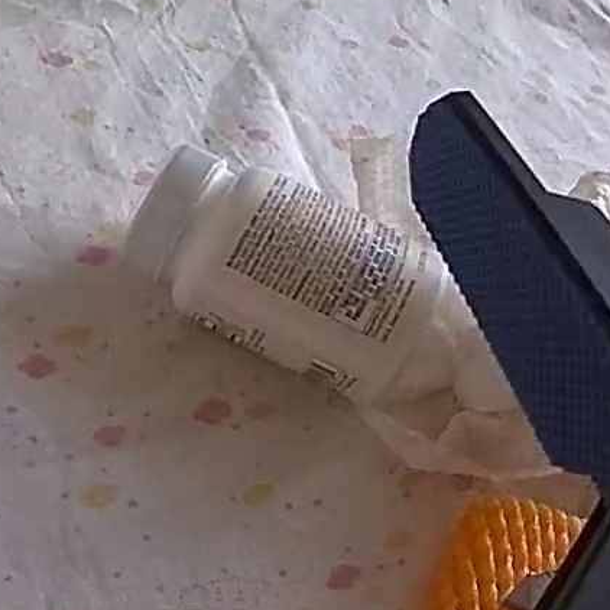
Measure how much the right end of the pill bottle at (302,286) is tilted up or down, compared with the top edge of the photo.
29° down
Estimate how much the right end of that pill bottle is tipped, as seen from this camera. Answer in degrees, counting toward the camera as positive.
-3
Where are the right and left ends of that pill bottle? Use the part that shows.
(461,368) and (145,196)
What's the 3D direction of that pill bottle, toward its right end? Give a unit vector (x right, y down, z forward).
[0.86, 0.50, 0.06]
